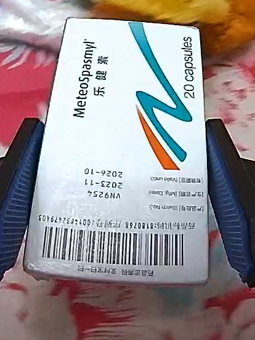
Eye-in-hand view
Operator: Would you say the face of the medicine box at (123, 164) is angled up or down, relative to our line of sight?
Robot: up
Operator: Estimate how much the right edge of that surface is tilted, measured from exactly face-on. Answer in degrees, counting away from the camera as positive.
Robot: 3
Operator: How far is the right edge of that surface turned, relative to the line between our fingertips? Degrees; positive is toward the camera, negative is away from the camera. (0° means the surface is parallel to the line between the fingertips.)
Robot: -3
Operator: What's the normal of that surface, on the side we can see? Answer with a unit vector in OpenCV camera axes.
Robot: x=0.06, y=-0.31, z=-0.95
